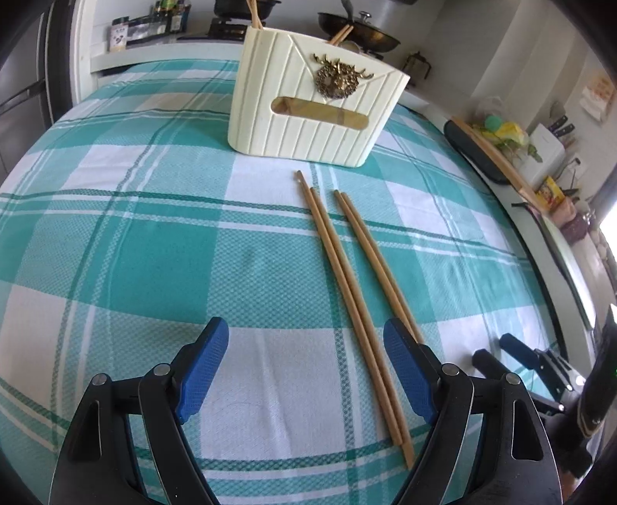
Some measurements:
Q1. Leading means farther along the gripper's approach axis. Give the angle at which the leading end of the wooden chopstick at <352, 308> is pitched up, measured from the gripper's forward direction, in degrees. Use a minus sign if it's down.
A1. 44

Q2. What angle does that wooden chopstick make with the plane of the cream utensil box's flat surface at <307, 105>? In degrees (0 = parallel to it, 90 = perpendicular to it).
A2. 85°

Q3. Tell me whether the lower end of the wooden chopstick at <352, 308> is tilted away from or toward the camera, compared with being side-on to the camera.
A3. toward the camera

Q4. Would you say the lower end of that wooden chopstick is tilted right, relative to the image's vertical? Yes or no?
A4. yes

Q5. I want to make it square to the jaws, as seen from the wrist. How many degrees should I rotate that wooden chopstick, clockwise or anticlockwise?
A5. turn it 21° clockwise

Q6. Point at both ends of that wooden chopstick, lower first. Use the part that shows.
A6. <398, 445> and <298, 170>

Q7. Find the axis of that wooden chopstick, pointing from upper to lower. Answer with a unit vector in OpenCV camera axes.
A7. x=0.27, y=0.82, z=-0.50

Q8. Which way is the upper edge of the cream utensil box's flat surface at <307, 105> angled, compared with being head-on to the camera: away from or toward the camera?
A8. toward the camera

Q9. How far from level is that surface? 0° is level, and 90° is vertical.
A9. 90°

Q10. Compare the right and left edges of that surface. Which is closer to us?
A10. the left edge

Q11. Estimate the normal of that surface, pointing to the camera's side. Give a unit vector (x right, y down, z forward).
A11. x=0.20, y=0.83, z=-0.52

